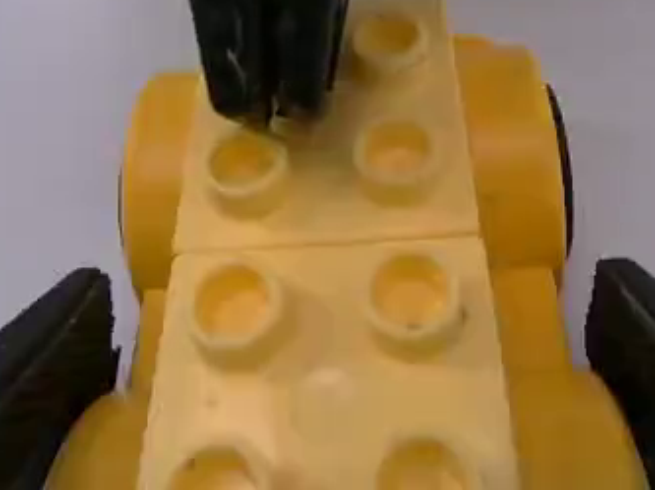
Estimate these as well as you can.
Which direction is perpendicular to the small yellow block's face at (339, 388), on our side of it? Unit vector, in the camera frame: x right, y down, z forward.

(-0.08, -0.45, -0.89)

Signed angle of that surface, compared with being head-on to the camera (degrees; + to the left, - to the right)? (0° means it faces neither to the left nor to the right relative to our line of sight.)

4

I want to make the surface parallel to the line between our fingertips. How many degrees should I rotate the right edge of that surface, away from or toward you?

Turn it away from me by 2 degrees

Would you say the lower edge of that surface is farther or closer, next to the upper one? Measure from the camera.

Closer

